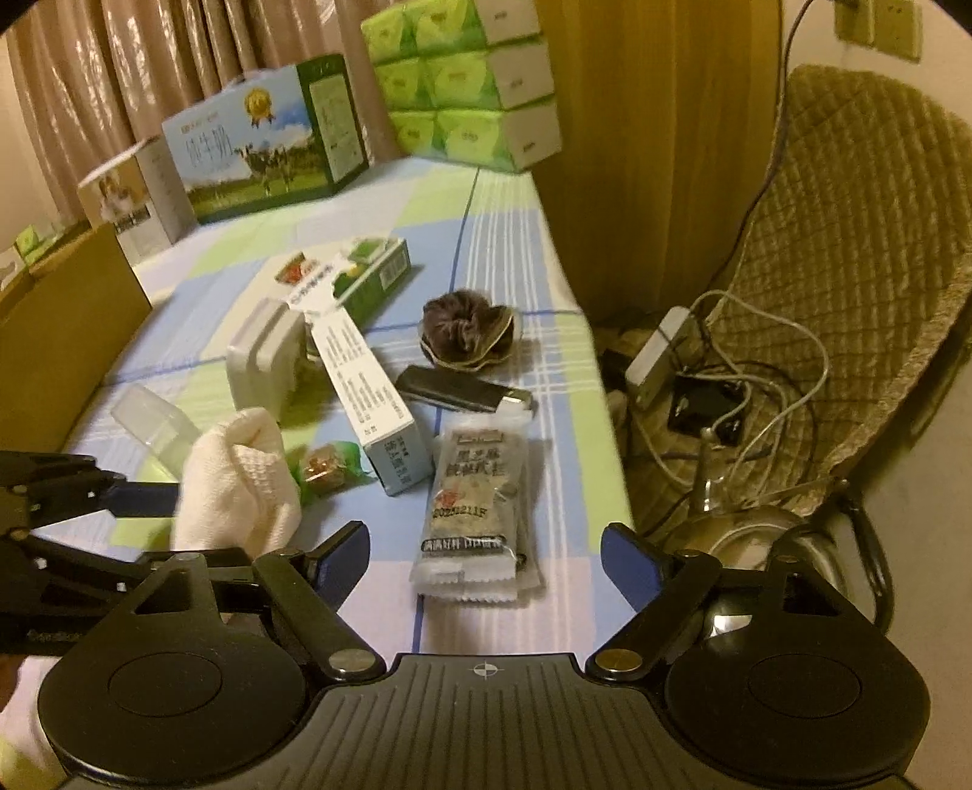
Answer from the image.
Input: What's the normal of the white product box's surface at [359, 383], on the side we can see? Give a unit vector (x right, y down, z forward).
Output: x=-0.15, y=-0.70, z=-0.70
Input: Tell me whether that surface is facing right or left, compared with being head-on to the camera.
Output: Left.
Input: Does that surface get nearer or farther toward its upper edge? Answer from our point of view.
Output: Farther.
